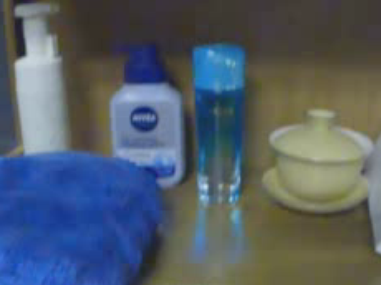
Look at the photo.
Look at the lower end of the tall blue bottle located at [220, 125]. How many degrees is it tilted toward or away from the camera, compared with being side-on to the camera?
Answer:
23 degrees away
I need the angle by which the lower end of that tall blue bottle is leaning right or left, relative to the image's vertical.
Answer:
0 degrees
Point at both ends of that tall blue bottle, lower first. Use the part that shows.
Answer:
[220, 206] and [219, 43]
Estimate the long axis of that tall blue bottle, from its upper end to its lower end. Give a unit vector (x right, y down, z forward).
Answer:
(0.03, 0.91, 0.41)
